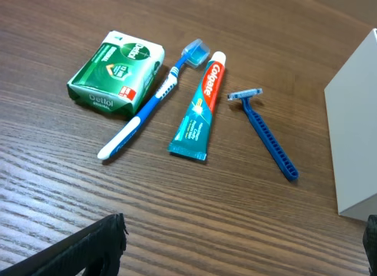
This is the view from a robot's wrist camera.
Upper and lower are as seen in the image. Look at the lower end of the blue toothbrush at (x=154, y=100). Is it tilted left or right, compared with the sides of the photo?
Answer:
left
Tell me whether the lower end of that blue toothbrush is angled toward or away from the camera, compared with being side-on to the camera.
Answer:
toward the camera
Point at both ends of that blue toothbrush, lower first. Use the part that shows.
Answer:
(x=103, y=161) and (x=202, y=42)
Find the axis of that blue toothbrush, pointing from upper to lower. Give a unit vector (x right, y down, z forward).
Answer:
x=-0.42, y=0.72, z=-0.55
